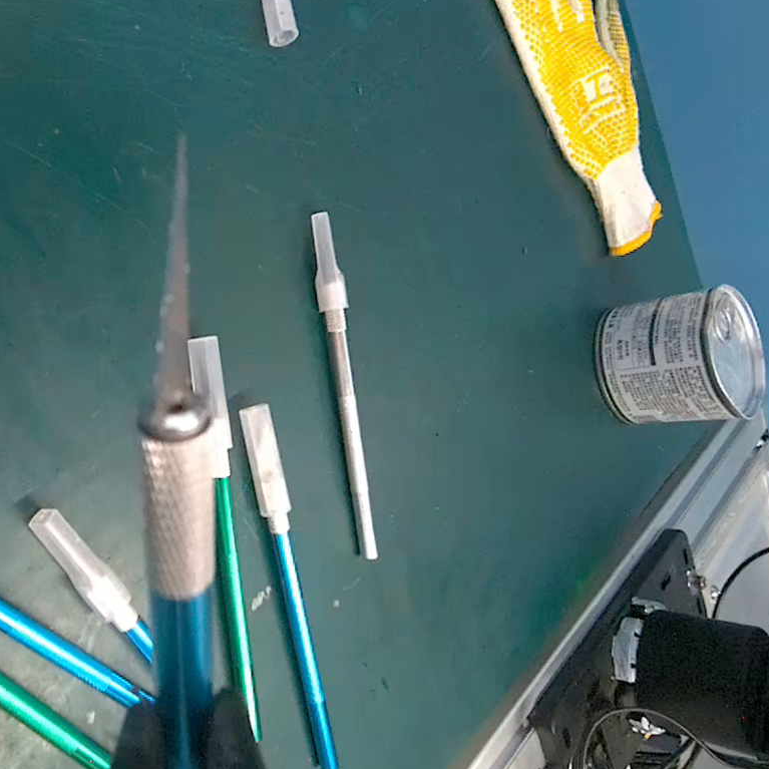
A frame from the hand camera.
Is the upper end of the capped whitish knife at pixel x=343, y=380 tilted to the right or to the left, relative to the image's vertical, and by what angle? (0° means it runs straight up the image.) 8° left.
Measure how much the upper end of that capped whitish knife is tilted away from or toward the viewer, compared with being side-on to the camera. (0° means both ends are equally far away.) 8° toward.
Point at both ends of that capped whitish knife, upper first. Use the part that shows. x=319, y=211 and x=368, y=560
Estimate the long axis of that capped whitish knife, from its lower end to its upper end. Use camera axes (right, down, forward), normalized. x=-0.13, y=-0.98, z=-0.14
